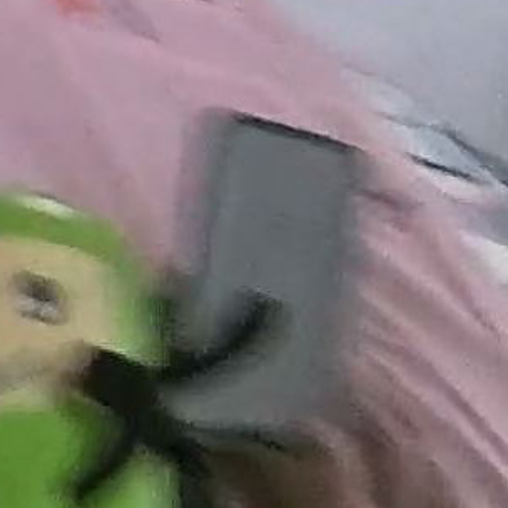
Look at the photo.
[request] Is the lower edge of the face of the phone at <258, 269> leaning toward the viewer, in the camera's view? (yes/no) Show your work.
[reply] Normal (right, down, forward): [0.70, 0.16, -0.70]
Result: no
